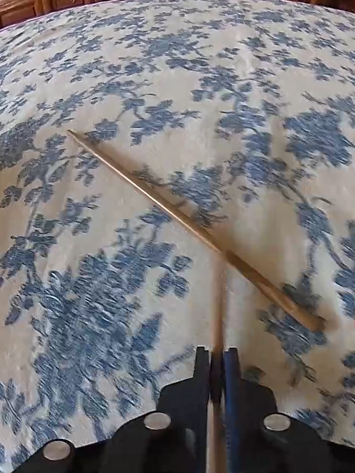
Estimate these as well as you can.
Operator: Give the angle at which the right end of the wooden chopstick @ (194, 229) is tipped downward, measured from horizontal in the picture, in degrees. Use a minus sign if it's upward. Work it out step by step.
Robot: Ends: right (321, 332); left (66, 131)
Result: 38
